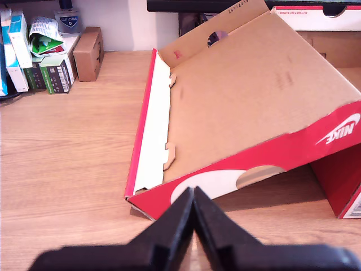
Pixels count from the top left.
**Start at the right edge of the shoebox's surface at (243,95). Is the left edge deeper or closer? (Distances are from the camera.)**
deeper

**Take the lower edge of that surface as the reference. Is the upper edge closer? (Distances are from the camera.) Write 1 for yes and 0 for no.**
0

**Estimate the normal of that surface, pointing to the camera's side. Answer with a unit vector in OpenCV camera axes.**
(-0.53, -0.65, -0.54)

